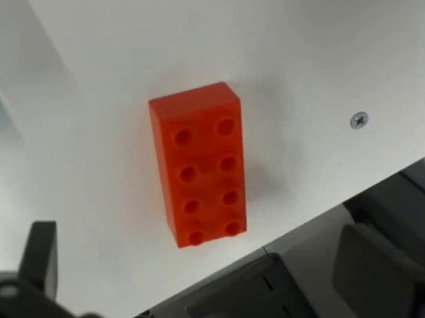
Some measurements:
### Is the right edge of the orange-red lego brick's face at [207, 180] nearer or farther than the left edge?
farther

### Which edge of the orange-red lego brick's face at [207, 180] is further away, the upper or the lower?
the lower edge

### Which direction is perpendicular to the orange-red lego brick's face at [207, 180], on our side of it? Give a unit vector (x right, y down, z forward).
x=0.28, y=0.41, z=-0.87

